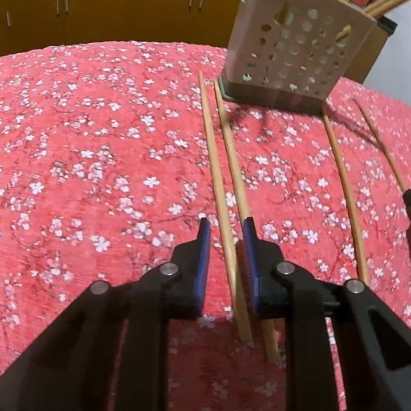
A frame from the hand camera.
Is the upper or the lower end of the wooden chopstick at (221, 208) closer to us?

lower

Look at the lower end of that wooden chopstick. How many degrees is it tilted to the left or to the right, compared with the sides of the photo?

10 degrees right

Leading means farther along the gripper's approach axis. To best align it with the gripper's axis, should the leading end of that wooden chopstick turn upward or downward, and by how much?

turn it 39 degrees down

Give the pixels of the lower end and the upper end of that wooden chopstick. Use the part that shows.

(245, 342) and (200, 71)

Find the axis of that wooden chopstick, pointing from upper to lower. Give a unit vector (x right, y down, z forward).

(0.11, 0.88, -0.45)

